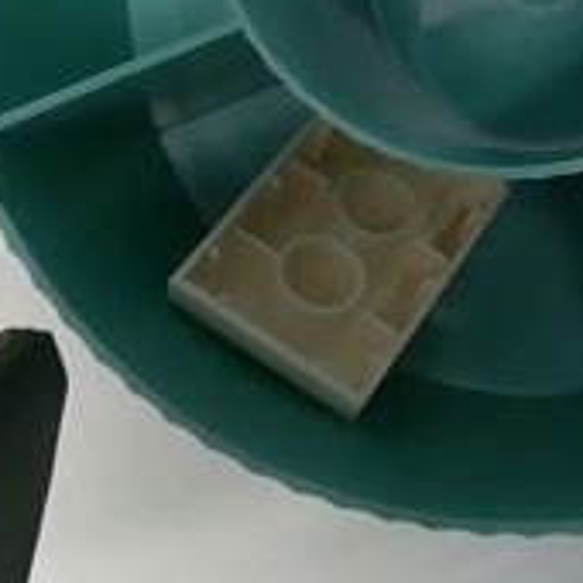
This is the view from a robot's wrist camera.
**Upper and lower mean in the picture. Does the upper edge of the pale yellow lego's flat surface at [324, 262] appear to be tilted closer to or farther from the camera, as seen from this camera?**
Farther.

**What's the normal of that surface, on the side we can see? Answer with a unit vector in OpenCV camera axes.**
(0.20, -0.48, -0.85)

